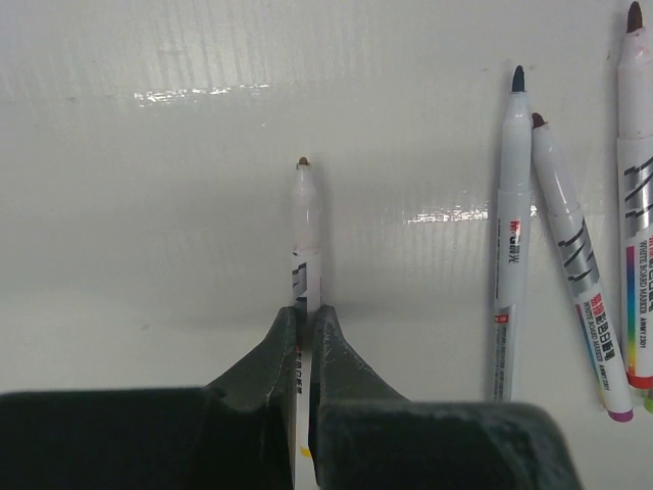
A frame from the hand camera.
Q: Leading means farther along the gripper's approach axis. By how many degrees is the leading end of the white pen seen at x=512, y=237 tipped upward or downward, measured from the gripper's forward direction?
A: 63° up
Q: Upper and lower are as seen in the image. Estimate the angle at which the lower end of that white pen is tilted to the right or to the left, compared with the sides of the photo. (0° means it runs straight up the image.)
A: 3° left
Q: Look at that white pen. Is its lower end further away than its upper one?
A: yes
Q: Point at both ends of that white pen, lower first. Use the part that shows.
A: x=503, y=401 and x=518, y=66
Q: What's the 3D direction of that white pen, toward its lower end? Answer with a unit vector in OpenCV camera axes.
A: (0.12, 0.93, 0.35)
